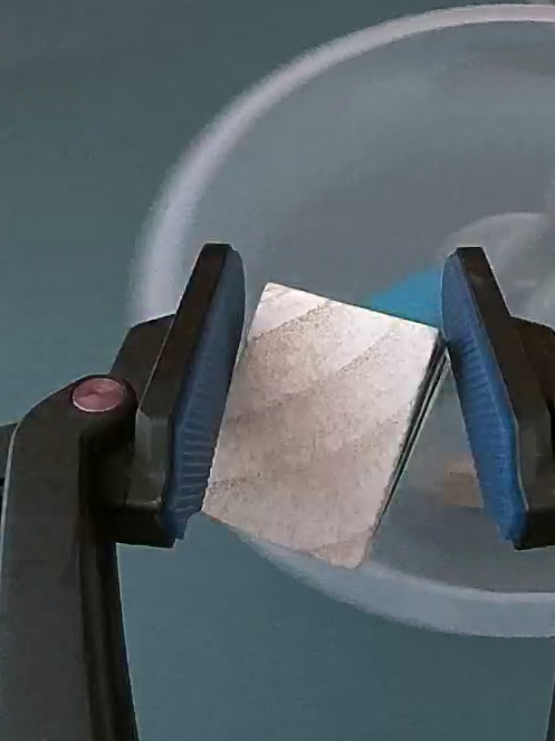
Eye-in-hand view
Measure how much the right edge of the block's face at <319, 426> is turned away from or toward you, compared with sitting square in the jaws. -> toward by 12 deg
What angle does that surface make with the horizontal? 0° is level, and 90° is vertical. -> 17 deg
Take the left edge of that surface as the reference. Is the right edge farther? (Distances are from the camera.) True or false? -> false
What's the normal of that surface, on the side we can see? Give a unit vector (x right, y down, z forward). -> [-0.29, -0.21, -0.93]
